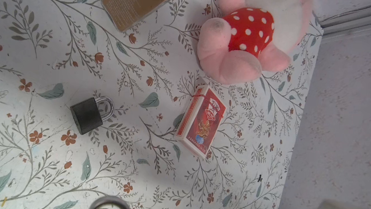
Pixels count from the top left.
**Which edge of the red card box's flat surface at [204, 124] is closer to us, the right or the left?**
Left

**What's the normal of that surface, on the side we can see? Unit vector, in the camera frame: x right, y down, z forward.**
[0.73, -0.01, -0.68]

